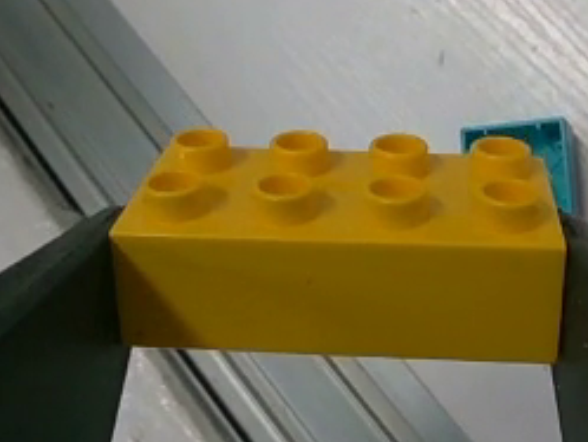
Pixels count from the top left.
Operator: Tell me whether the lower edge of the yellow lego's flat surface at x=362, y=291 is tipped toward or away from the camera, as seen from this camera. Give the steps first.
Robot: Normal (right, down, forward): x=-0.14, y=0.41, z=-0.90
Result: Away from the camera.
